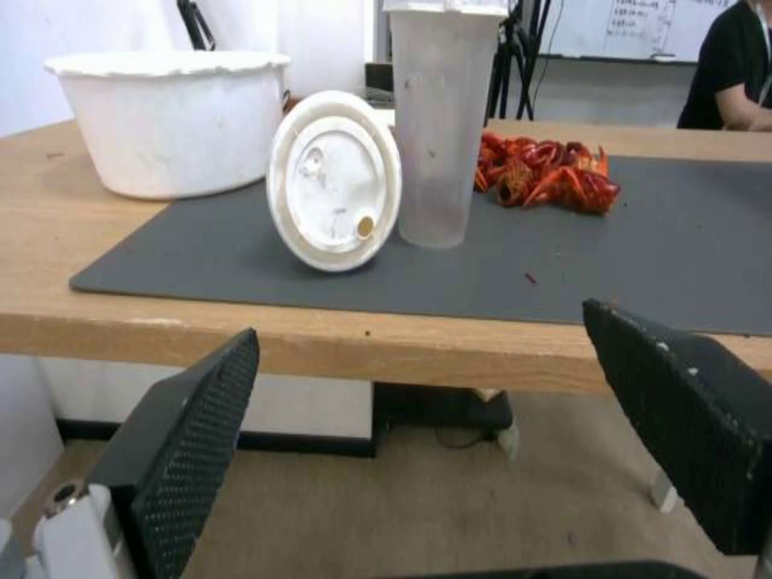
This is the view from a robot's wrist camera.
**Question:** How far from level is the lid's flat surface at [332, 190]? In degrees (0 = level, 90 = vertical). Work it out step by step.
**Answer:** Normal (right, down, forward): x=0.15, y=0.24, z=-0.96
Up: x=0.03, y=-0.89, z=-0.46
Result: 76 degrees

